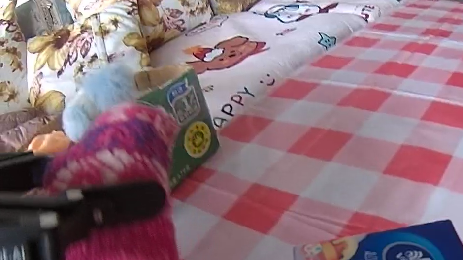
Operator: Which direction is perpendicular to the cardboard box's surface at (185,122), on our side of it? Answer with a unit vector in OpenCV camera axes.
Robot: (0.72, 0.12, -0.69)
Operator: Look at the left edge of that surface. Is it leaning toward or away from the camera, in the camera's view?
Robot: Toward
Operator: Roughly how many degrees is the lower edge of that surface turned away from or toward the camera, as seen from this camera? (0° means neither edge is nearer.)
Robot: Away by 7 degrees
